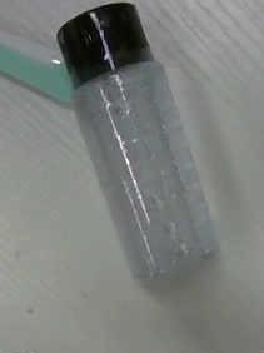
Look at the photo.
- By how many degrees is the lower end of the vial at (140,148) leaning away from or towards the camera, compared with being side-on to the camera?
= away from the camera by 4°
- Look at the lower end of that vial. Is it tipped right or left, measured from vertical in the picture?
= right
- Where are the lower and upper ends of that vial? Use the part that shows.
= (177,271) and (97,7)
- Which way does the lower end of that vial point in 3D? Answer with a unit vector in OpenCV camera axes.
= [0.30, 0.95, 0.11]
